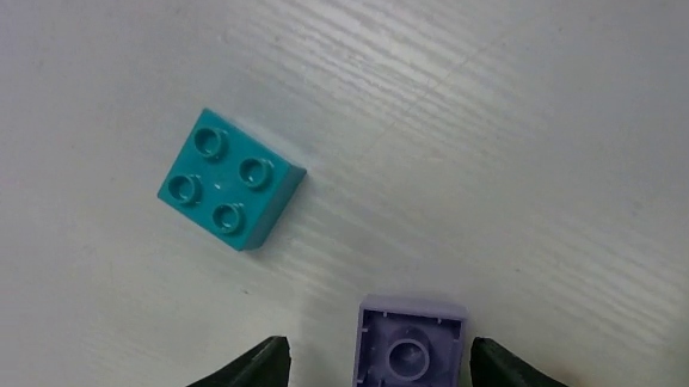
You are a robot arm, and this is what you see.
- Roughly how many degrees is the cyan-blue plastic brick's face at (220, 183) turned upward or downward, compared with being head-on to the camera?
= 4° upward
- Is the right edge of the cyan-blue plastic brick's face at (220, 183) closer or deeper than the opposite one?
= closer
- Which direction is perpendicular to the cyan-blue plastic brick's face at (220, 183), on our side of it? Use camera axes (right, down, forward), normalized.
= (-0.16, -0.05, -0.99)
